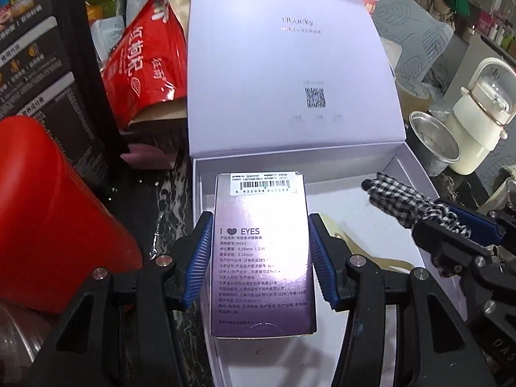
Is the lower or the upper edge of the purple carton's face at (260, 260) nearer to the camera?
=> the lower edge
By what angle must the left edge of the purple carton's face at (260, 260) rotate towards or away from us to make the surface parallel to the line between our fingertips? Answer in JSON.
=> {"turn": "towards", "degrees": 1}
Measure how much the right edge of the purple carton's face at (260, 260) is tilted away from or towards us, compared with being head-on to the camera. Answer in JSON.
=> {"direction": "none", "degrees": 0}
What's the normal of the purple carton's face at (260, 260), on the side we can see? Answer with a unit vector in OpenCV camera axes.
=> [-0.01, -0.45, -0.89]
